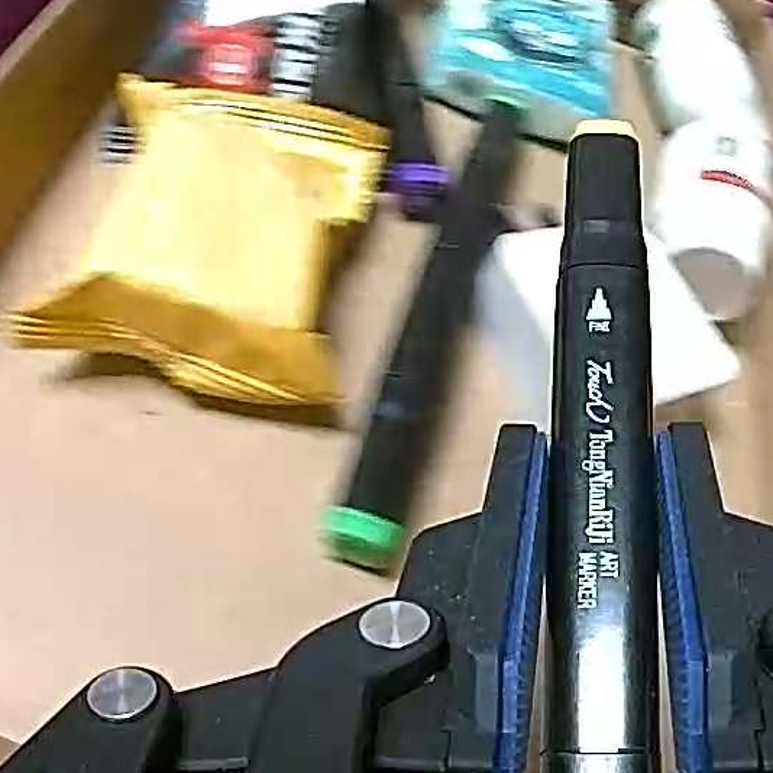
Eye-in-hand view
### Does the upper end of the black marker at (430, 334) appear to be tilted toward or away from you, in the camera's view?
away

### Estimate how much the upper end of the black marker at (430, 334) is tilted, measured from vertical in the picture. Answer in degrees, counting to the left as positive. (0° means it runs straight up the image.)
-18

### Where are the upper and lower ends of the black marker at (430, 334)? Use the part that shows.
(508, 103) and (358, 566)

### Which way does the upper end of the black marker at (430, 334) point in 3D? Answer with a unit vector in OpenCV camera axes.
(0.28, -0.81, 0.52)

